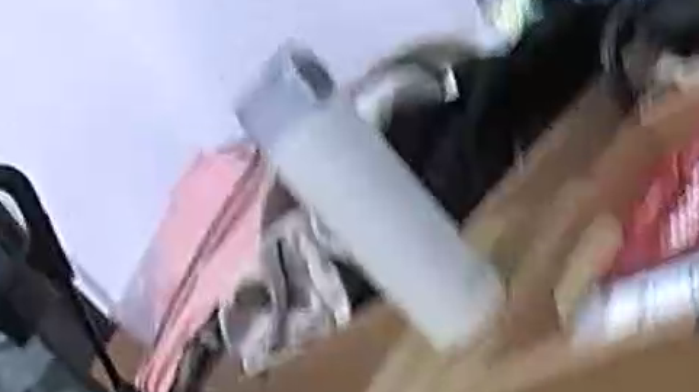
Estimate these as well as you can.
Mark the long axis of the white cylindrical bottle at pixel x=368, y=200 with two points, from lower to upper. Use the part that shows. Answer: x=480, y=332 and x=263, y=66
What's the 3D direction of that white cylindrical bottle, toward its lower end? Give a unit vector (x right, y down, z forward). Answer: x=0.65, y=0.74, z=0.16
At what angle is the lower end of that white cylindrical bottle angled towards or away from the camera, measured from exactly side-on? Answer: 10° away
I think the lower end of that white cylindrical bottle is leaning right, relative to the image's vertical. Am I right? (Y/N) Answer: Y
